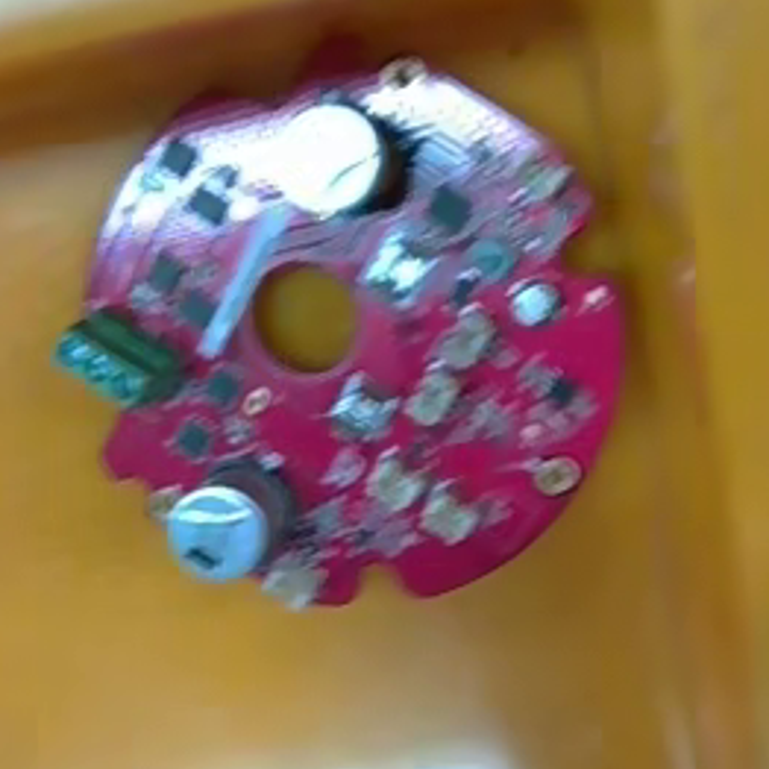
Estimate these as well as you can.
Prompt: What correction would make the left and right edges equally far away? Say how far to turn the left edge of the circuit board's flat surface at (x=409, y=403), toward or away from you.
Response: turn it toward me by 11 degrees

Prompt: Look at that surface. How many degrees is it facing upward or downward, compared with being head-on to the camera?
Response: downward by 12 degrees

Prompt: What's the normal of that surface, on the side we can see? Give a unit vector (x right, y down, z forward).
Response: [-0.21, 0.18, -0.96]

